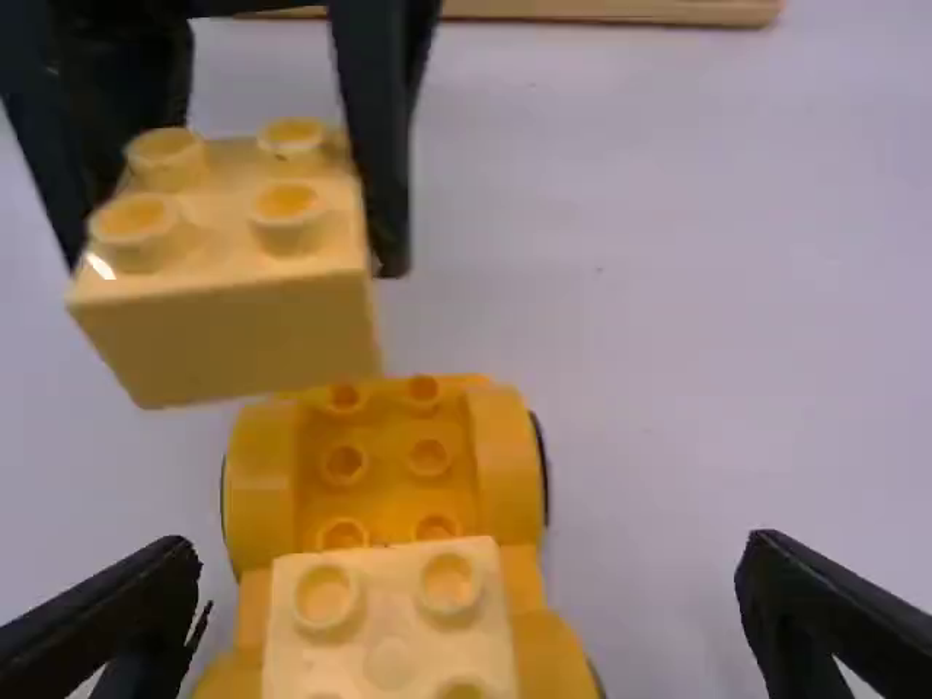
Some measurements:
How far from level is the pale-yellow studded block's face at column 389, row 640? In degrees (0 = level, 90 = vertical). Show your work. Normal (right, down, forward): x=0.04, y=-0.70, z=-0.71
Up: x=0.04, y=-0.69, z=-0.73
Result: 1 degree
